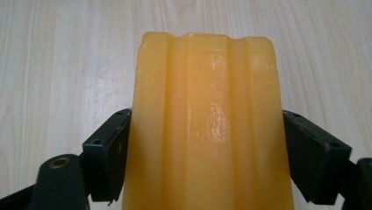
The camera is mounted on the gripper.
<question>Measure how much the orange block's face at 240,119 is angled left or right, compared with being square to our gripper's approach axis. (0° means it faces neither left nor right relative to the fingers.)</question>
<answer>0 degrees</answer>
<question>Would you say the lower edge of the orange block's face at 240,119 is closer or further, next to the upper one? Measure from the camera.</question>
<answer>closer</answer>
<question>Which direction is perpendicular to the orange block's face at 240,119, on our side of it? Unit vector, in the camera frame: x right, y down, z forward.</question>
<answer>(0.00, -0.24, -0.97)</answer>
